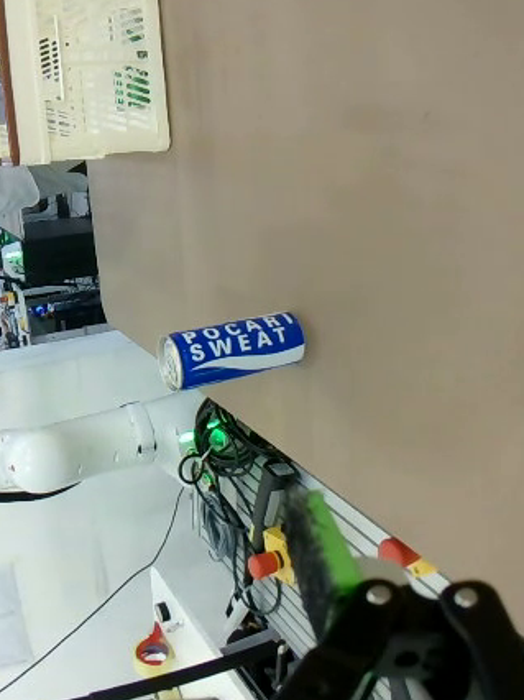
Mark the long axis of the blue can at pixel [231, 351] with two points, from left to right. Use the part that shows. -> [159, 368] and [303, 334]
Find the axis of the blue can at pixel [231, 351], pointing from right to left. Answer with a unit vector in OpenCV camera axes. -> [-0.87, 0.21, -0.45]
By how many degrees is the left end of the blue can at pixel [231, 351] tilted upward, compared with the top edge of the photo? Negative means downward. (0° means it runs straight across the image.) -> -13
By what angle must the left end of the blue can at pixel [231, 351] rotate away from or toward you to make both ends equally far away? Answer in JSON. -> {"turn": "away", "degrees": 24}
